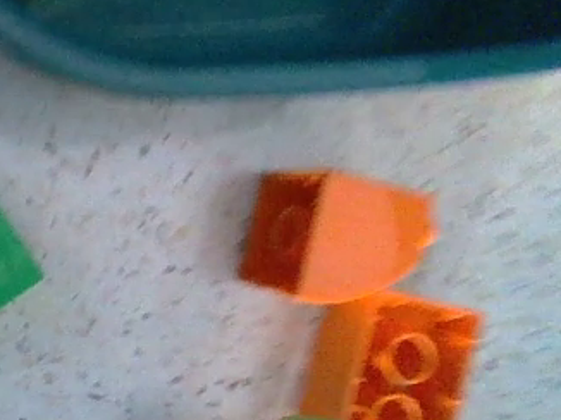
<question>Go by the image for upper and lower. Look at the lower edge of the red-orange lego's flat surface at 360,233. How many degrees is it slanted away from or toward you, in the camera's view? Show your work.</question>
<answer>Normal (right, down, forward): [0.47, 0.04, -0.88]
Result: 5 degrees away</answer>
